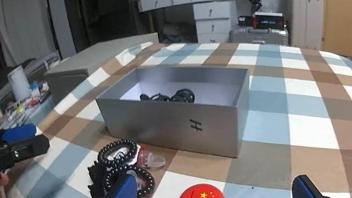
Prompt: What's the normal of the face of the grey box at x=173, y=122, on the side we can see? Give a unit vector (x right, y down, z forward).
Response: [-0.42, 0.49, -0.76]

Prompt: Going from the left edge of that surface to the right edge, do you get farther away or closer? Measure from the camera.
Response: closer

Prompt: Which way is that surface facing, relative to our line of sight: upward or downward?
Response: down

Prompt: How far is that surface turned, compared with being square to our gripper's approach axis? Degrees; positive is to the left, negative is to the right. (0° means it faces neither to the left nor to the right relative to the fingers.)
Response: 16

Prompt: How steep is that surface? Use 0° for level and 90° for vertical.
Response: 89 degrees

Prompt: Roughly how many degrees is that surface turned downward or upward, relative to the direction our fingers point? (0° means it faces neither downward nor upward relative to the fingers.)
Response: down by 22 degrees

